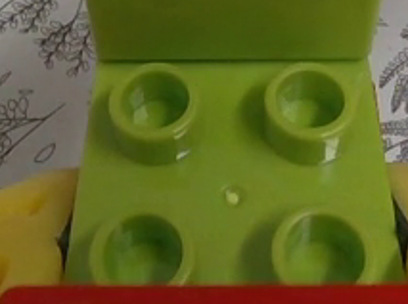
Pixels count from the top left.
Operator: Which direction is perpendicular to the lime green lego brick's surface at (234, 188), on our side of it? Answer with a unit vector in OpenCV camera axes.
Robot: [-0.03, -0.48, -0.88]
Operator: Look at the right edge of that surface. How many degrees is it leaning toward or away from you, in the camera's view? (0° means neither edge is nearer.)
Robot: 0°
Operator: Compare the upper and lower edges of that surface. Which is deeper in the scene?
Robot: The upper edge
